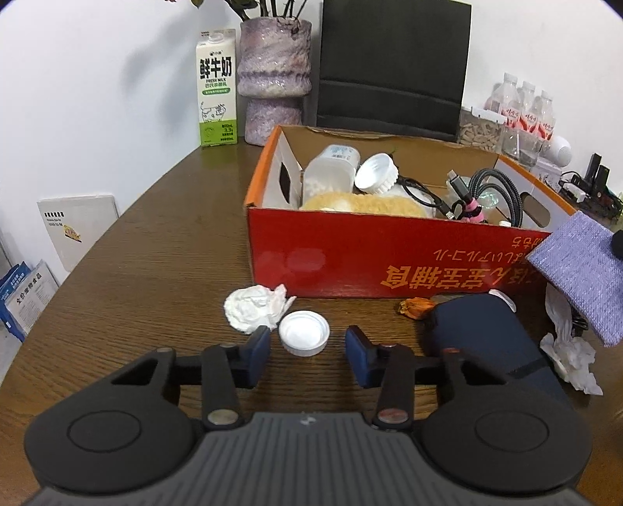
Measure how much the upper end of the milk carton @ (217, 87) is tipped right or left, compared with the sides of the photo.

Left by 2°.

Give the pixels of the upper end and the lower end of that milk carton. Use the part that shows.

(216, 29) and (220, 145)

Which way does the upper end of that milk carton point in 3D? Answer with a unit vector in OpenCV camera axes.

(0.03, -0.82, -0.58)

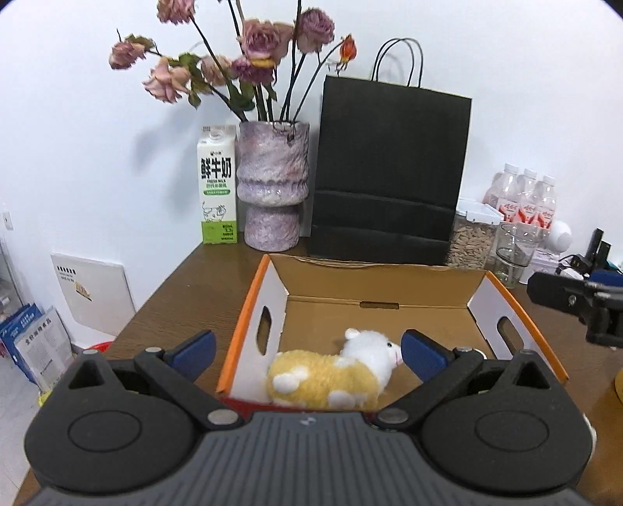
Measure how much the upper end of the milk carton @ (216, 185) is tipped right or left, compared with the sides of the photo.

Left by 3°.

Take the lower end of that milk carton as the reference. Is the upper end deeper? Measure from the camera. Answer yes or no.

No.

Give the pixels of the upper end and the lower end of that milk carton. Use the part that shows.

(215, 125) and (221, 244)

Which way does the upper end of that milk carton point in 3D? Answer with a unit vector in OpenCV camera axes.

(0.04, -0.91, -0.42)

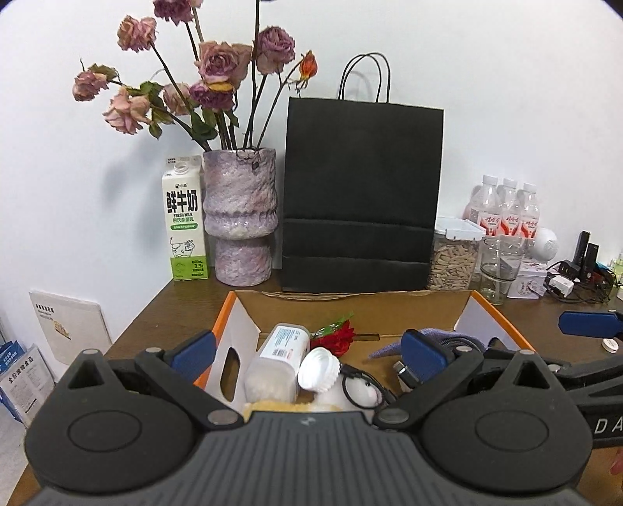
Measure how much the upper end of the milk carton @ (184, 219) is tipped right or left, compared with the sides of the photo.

Left by 5°.

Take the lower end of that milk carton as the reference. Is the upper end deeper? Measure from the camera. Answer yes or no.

No.

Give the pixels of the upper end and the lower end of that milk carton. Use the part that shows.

(180, 157) and (191, 280)

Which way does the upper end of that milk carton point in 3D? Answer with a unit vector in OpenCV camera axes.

(0.02, -0.95, -0.32)

